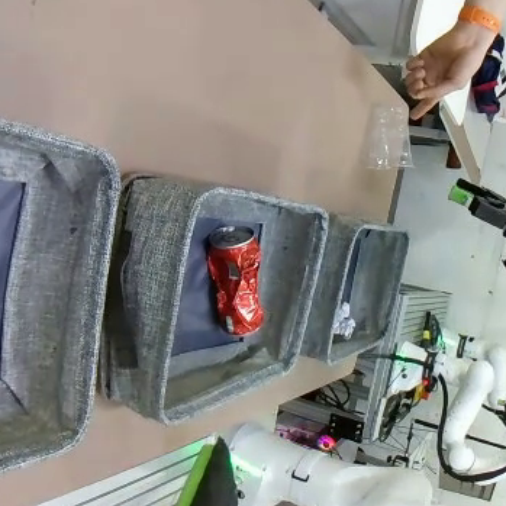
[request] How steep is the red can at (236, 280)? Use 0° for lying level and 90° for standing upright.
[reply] 0°.
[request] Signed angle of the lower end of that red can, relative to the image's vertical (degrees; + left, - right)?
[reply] -8
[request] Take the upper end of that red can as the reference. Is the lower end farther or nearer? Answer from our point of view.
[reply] Farther.
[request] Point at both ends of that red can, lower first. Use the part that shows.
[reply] (244, 334) and (229, 226)
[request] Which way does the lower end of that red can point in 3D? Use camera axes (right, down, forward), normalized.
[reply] (0.10, 0.89, 0.44)
